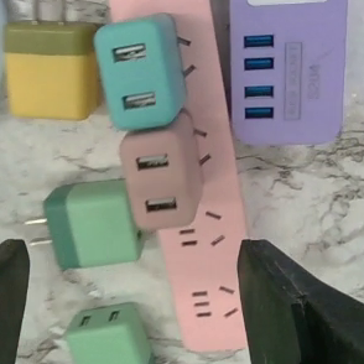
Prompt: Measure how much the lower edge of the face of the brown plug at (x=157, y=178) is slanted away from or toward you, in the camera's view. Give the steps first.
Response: Normal (right, down, forward): [-0.10, 0.34, -0.94]
Result: away by 20°

